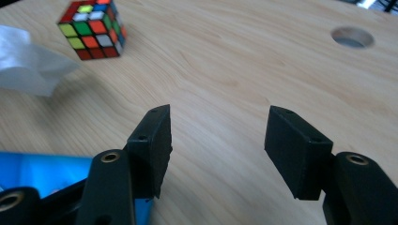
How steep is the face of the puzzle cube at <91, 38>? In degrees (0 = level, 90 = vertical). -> 90 deg.
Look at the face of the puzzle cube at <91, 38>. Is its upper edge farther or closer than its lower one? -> Closer.
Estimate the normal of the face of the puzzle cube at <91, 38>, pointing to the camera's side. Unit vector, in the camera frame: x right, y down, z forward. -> [0.05, 0.80, -0.59]
